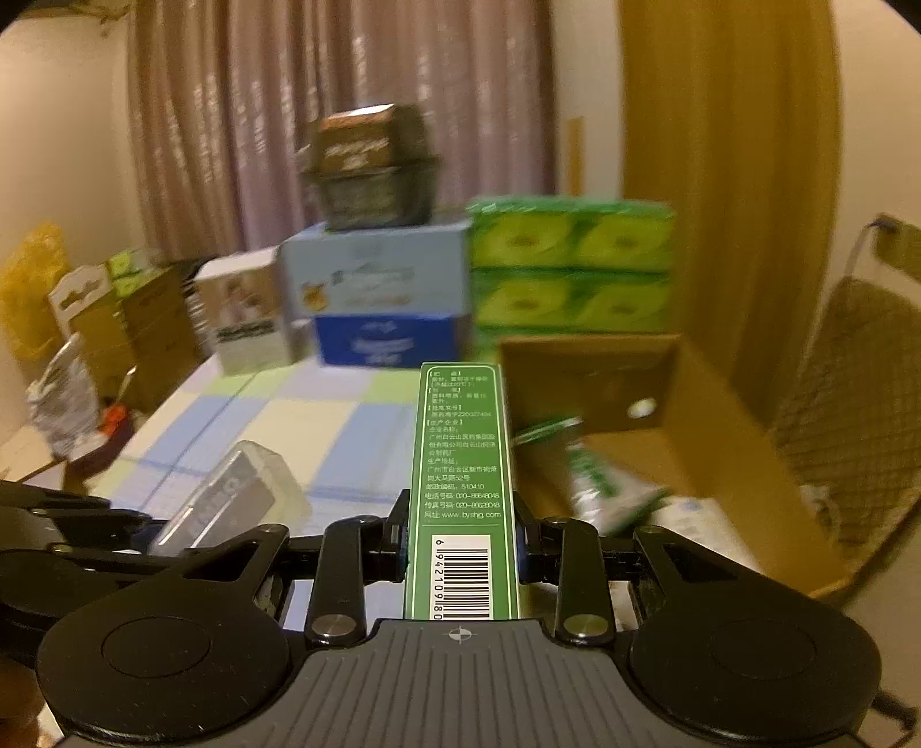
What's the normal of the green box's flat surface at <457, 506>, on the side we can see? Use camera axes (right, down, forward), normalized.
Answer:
[0.00, -0.73, -0.68]
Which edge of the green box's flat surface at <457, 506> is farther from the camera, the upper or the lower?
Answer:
the upper edge
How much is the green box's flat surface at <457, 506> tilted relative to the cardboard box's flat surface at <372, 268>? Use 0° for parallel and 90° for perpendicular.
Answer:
78°
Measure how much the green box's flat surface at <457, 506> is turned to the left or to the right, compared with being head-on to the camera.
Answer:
0°
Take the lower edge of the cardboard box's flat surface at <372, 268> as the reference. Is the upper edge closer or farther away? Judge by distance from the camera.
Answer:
closer
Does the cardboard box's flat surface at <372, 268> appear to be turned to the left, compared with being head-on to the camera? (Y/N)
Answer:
Y
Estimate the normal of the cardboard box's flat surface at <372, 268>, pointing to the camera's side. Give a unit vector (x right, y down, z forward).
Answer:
[-0.15, 0.51, -0.85]
